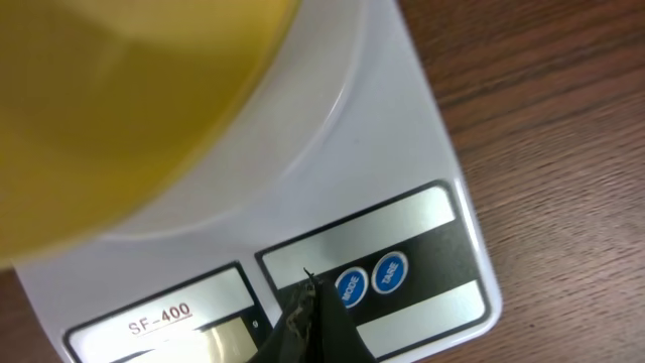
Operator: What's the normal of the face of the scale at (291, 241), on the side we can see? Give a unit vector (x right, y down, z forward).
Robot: [0.02, 0.15, -0.99]
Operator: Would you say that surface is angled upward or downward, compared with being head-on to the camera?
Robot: down
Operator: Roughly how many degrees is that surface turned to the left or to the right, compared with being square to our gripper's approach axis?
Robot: 1 degree right
